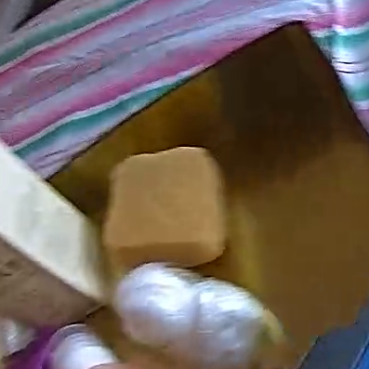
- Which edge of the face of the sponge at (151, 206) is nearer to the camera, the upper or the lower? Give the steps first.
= Normal (right, down, forward): (-0.49, -0.50, -0.71)
Result: The lower edge.
